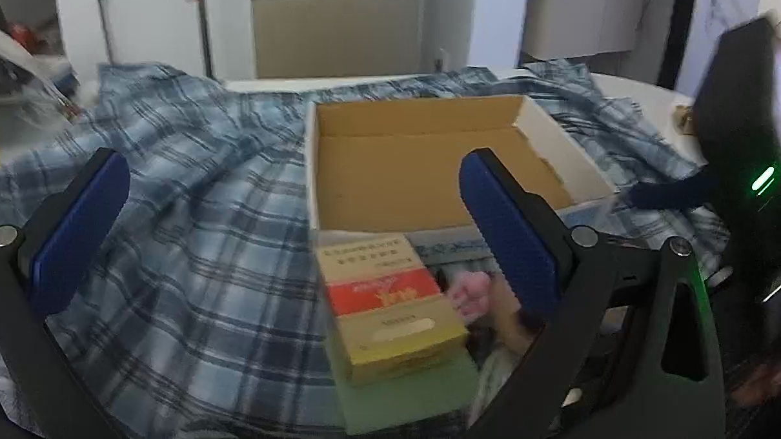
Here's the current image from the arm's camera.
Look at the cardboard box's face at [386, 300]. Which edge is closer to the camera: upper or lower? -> lower
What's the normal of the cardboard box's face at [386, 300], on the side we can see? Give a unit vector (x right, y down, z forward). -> [0.06, -0.81, -0.58]
